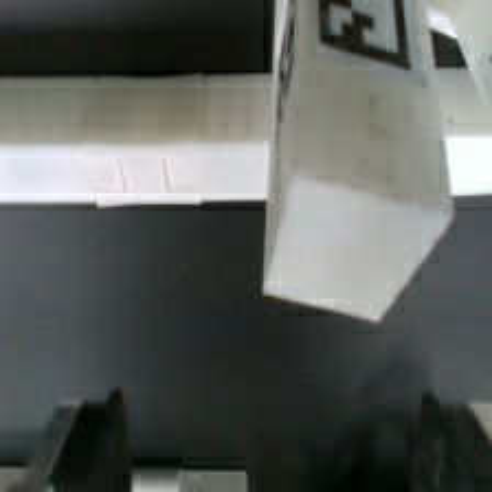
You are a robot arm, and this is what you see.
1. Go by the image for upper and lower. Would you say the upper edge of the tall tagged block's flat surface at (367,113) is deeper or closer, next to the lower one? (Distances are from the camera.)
deeper
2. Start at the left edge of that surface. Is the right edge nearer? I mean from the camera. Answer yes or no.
no
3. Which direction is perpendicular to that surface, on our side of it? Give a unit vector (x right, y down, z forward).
[0.10, -0.46, -0.88]
